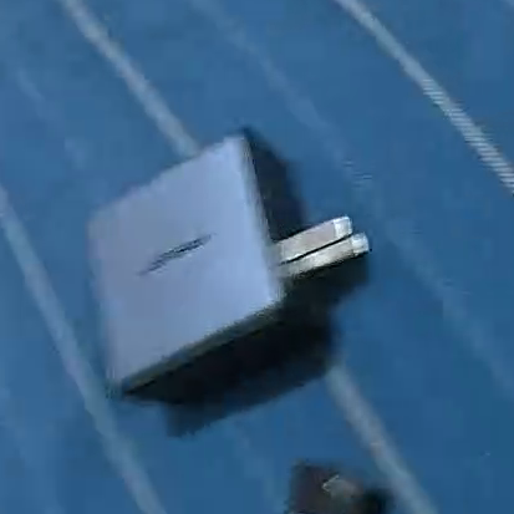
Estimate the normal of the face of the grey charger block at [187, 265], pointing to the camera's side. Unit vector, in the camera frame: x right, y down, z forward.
x=-0.45, y=-0.30, z=-0.84
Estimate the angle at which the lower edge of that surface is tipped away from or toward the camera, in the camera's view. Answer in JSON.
{"direction": "toward", "degrees": 20}
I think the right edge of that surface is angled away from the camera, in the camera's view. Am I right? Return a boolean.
false
